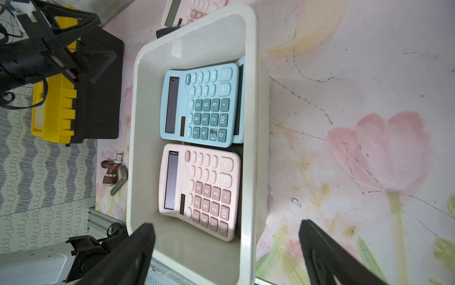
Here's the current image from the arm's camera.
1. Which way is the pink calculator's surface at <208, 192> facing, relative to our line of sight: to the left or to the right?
To the left.
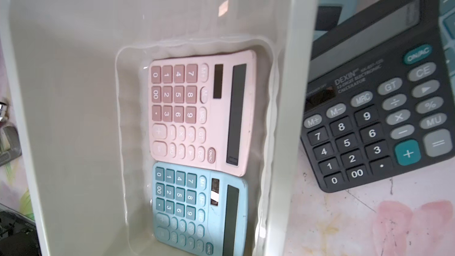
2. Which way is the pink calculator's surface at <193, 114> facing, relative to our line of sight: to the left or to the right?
To the left.
